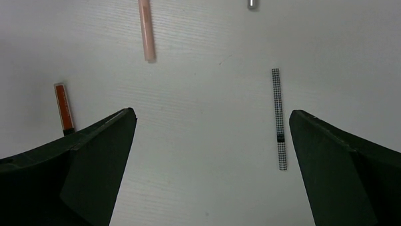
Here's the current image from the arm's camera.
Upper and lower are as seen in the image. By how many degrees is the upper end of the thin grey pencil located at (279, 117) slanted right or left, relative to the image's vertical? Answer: 5° left
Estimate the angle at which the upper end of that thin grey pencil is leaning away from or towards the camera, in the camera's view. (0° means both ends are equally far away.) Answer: 4° towards the camera
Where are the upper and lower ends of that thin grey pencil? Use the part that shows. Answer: (275, 68) and (283, 170)
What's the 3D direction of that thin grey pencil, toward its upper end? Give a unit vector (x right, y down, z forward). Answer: x=-0.06, y=-1.00, z=-0.04
